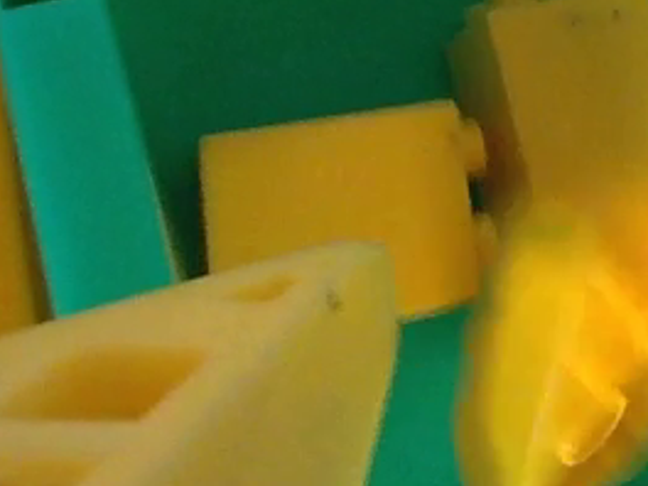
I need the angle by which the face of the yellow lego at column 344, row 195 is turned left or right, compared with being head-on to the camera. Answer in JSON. {"direction": "right", "degrees": 10}
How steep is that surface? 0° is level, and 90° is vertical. 2 deg
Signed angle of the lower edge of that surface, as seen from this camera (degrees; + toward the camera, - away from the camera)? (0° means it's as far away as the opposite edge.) 0
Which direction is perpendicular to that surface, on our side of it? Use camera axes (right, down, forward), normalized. (0.16, 0.04, -0.99)
